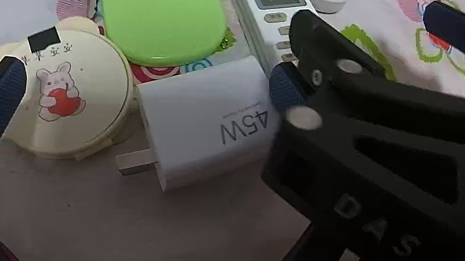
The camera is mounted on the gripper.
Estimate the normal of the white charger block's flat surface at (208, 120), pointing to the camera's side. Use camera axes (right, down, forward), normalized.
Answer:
x=0.26, y=-0.32, z=-0.91
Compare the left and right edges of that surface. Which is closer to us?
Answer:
left
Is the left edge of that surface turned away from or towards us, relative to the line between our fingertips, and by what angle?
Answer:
0°
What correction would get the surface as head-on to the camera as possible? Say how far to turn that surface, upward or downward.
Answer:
turn it down by 21°
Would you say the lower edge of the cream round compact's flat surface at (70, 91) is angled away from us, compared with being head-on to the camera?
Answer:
no
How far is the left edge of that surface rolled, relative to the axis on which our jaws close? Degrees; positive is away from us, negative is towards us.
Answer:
1
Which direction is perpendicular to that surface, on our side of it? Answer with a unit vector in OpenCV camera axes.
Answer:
x=0.23, y=-0.34, z=-0.91
